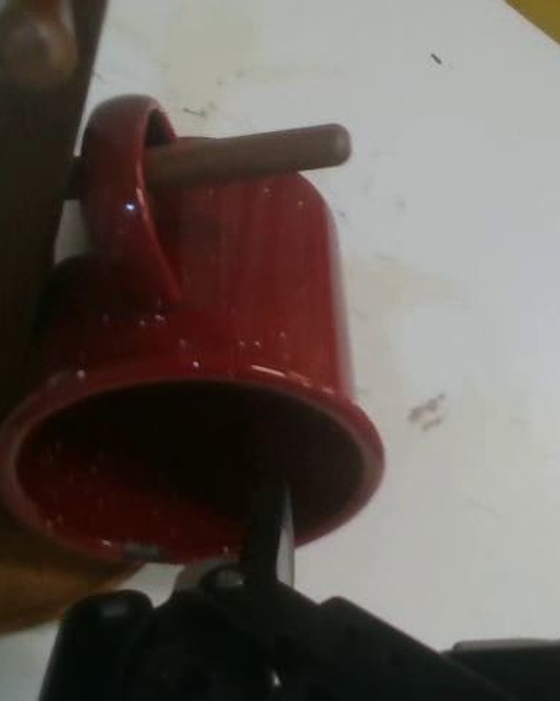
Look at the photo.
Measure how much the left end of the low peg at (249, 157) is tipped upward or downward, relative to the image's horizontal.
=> downward by 8°
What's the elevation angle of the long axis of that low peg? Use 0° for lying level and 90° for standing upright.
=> 36°
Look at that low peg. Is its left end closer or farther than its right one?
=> farther
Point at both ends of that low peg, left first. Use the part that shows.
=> (145, 172) and (351, 143)
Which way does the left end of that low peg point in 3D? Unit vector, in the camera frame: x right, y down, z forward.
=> [-0.96, 0.09, 0.26]
